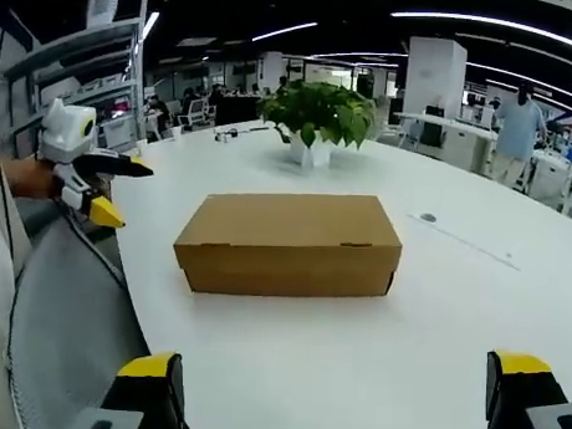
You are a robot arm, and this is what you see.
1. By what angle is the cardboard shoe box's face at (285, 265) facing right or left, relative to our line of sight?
6 deg left
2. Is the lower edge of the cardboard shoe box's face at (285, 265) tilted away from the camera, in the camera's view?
Yes
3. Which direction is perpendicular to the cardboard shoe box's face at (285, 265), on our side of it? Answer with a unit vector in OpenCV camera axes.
(-0.08, 0.51, -0.86)
